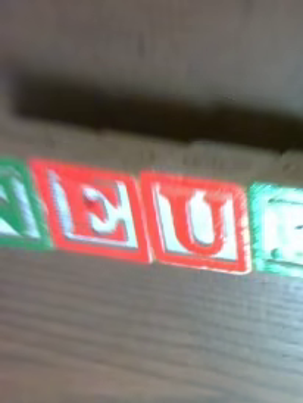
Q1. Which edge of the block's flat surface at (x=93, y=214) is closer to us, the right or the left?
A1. right

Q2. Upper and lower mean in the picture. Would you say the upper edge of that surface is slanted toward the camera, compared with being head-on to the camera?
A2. yes

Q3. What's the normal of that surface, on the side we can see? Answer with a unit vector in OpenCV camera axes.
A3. [-0.50, 0.42, -0.76]

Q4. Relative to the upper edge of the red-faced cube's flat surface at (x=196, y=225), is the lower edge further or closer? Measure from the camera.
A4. further

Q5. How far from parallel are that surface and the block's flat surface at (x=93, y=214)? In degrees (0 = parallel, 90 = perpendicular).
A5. 2 deg

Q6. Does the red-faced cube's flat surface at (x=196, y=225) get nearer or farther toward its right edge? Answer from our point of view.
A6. nearer

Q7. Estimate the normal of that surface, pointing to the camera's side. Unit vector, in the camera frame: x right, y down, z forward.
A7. [-0.52, 0.40, -0.75]

